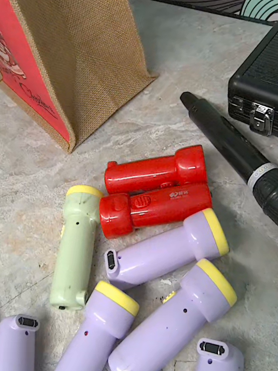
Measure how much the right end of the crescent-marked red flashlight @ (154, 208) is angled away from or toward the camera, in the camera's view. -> 3° toward the camera.
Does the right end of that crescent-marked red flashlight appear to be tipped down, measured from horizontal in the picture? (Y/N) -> N
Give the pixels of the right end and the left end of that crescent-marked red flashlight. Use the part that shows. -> (210, 194) and (99, 221)
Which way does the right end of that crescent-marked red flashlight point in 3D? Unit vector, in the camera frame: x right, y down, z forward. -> x=0.97, y=-0.22, z=-0.09
